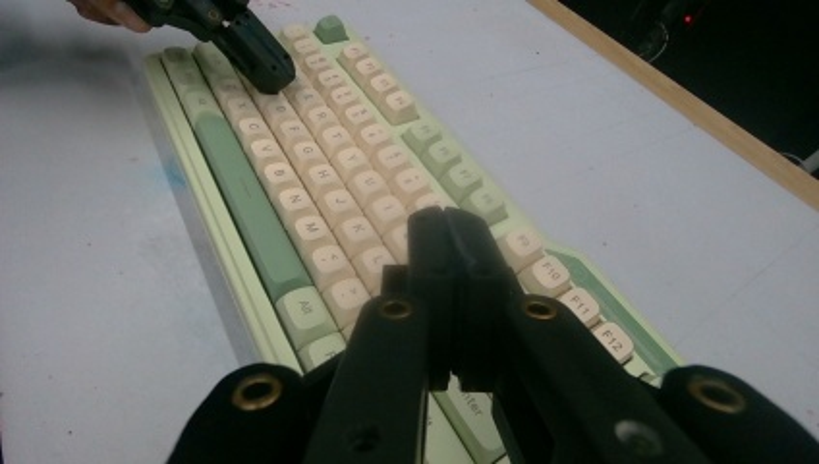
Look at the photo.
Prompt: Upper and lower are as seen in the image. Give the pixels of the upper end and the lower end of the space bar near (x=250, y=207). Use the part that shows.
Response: (x=207, y=114) and (x=290, y=293)

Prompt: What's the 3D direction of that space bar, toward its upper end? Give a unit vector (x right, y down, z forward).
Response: [-0.51, -0.73, 0.46]

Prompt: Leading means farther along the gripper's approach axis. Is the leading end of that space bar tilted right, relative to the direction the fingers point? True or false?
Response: False

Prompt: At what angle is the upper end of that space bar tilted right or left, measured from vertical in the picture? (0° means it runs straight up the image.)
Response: Left by 25 degrees

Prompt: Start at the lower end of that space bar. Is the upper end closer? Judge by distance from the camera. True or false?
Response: False

